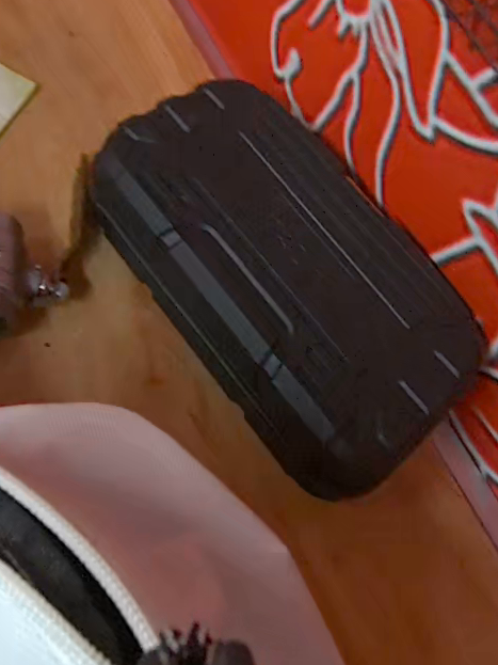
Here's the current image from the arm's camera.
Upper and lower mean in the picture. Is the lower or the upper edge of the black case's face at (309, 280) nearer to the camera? lower
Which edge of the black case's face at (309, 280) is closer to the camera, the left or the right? left
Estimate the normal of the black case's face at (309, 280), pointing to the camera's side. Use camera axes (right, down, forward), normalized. (0.29, -0.42, -0.86)
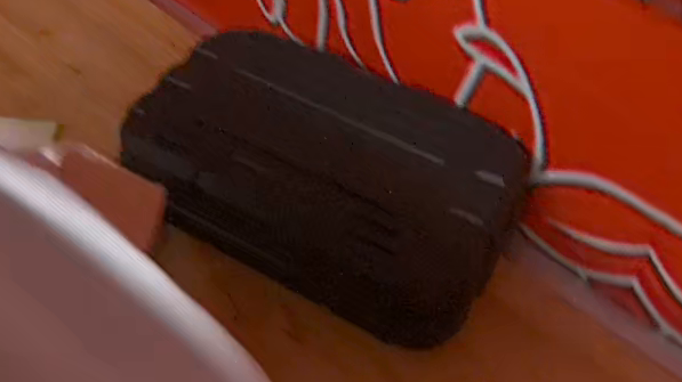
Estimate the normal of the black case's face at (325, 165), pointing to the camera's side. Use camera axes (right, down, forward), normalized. (-0.01, -0.68, -0.74)
